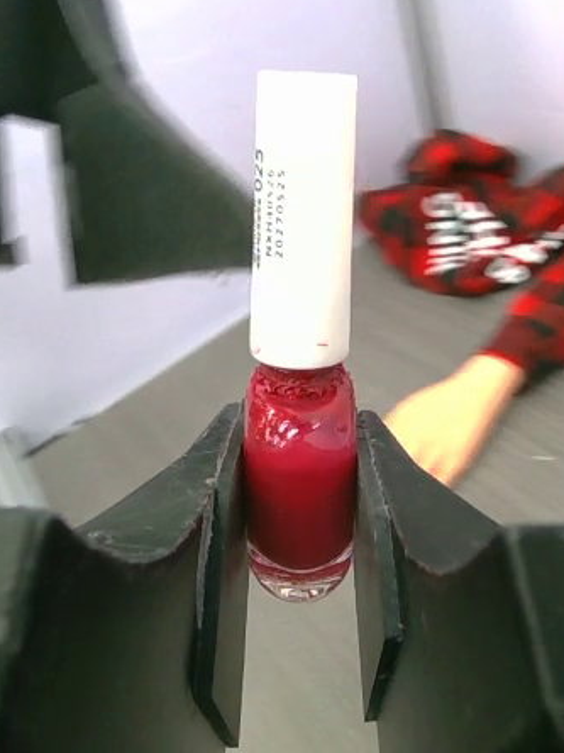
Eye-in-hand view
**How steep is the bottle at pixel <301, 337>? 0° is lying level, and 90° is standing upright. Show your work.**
Ends: upper <307, 72>; lower <295, 600>
Axis, lower to upper (right, down, forward): (0.01, -0.95, -0.32)
Up: (-0.31, -0.72, -0.62)
Result: 61 degrees.

